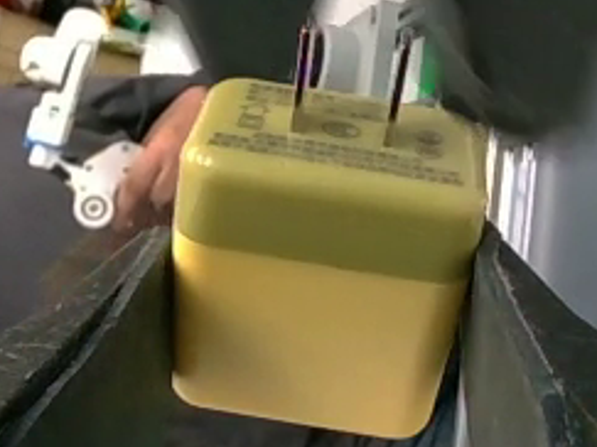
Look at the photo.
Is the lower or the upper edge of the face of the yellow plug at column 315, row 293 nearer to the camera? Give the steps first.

Normal (right, down, forward): (-0.12, 0.54, -0.84)
Result: the upper edge

